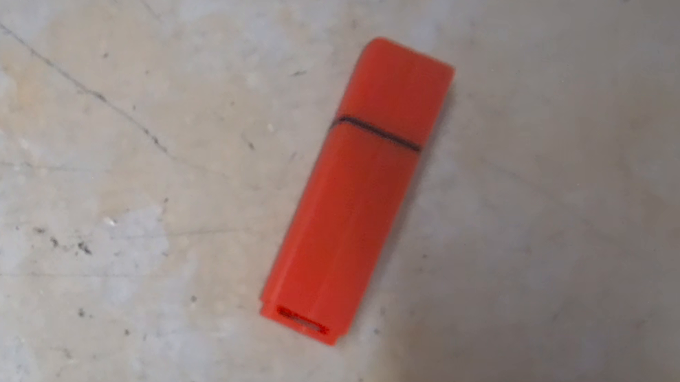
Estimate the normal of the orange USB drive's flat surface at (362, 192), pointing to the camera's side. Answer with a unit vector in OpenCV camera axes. x=0.41, y=-0.21, z=-0.89
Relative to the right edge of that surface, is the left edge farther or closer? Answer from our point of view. Closer.
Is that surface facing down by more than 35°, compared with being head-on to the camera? No.
